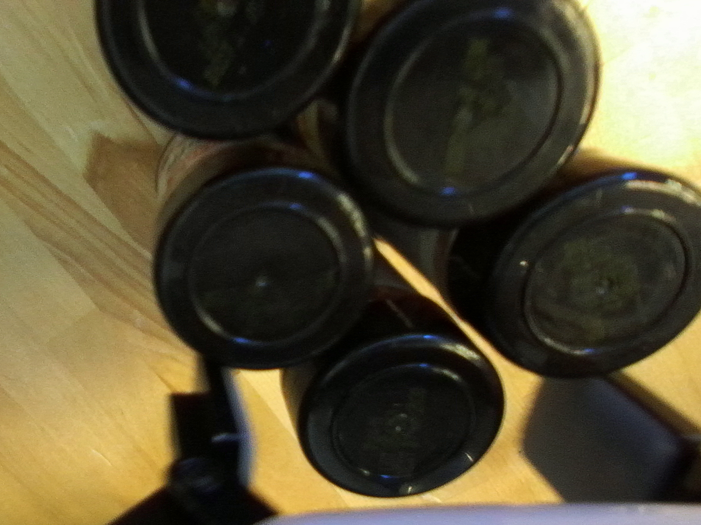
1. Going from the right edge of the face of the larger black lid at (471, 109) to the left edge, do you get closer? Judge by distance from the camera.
yep
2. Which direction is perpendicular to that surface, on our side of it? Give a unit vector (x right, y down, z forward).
(0.28, 0.31, -0.91)
